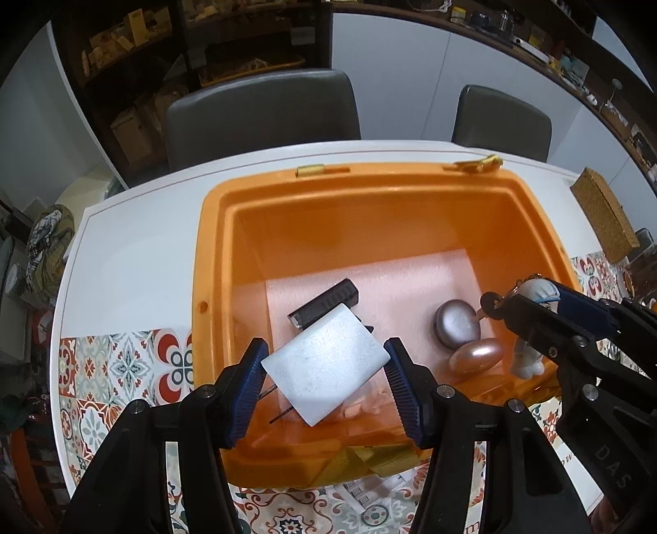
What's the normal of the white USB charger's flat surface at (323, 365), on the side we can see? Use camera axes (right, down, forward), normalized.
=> [0.09, -0.47, -0.88]
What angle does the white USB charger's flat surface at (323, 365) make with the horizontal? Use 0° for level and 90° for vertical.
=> 4 deg
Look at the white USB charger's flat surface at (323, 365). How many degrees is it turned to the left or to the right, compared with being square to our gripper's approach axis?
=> 5 deg right
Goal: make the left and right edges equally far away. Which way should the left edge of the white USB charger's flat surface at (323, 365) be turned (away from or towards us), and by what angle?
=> Turn it 4 deg away from us
